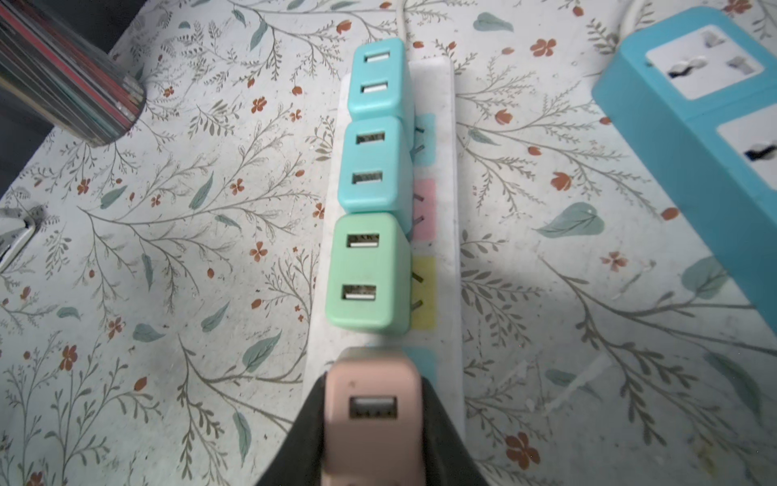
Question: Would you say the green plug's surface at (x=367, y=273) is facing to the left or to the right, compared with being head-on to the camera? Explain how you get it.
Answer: Normal (right, down, forward): (-0.20, -0.31, -0.93)
Result: left

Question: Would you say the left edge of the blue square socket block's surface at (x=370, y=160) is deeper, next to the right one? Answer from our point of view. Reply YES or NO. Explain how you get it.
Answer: Normal (right, down, forward): (-0.20, -0.32, -0.92)
Result: YES

